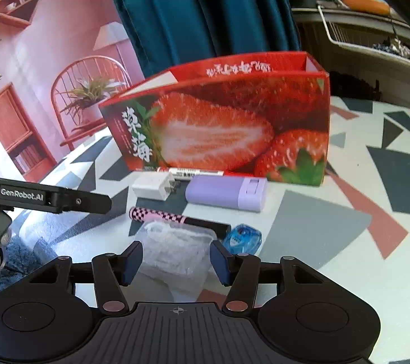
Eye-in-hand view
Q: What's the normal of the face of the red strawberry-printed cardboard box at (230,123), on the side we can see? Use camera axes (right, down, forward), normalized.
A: [-0.38, 0.63, -0.68]
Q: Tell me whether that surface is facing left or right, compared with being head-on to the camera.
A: left
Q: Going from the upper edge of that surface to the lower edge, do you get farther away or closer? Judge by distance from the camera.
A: farther away
